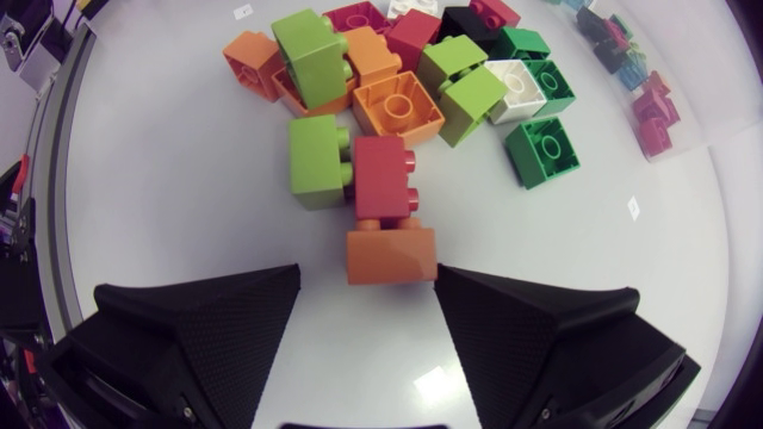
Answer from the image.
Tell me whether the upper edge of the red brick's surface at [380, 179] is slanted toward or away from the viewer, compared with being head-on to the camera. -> away from the viewer
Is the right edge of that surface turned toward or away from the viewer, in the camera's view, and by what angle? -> away from the viewer by 4 degrees
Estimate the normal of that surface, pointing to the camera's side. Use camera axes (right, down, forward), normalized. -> (0.06, -0.17, -0.98)
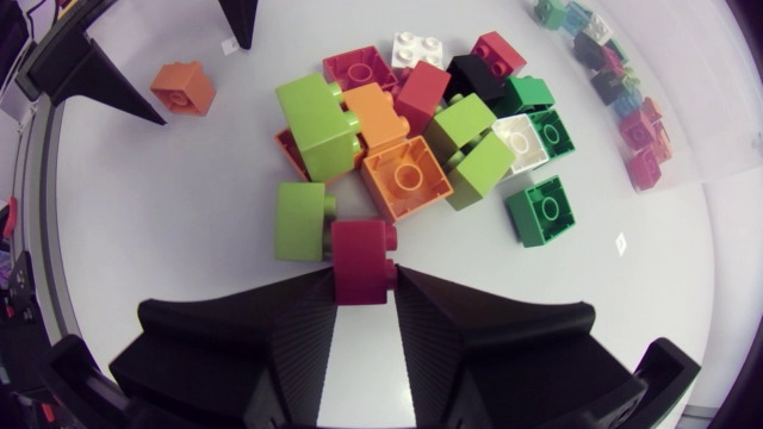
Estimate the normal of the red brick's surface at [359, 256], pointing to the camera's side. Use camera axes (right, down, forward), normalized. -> (0.06, -0.06, -1.00)
